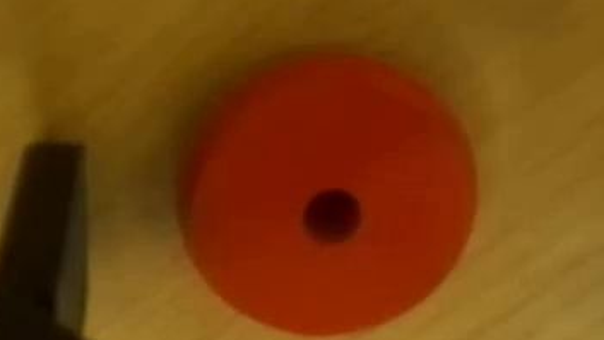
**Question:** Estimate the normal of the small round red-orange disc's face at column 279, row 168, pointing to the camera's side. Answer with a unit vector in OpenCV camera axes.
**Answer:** x=0.10, y=0.40, z=-0.91

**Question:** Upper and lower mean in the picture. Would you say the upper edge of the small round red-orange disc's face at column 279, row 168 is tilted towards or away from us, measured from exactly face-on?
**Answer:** towards us

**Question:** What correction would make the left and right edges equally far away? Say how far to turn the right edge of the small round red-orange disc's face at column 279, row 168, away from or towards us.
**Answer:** turn it 5° towards us

